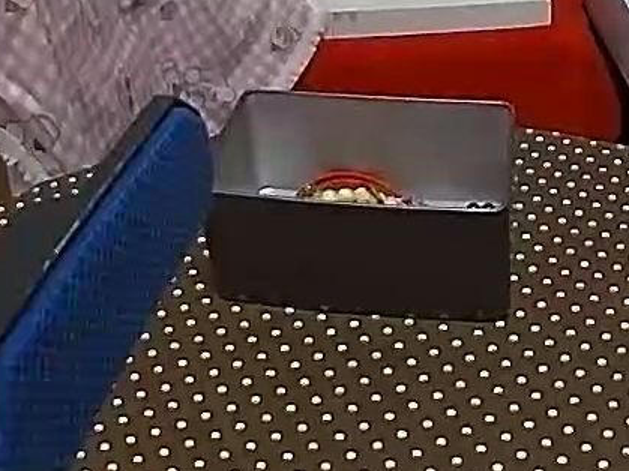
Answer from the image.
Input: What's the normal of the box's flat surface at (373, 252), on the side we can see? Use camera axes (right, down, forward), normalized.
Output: x=-0.21, y=0.63, z=-0.75
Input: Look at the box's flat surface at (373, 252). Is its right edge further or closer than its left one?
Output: Closer.
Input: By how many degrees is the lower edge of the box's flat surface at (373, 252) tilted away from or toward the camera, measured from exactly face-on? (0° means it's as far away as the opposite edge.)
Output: 41 deg away from the camera.
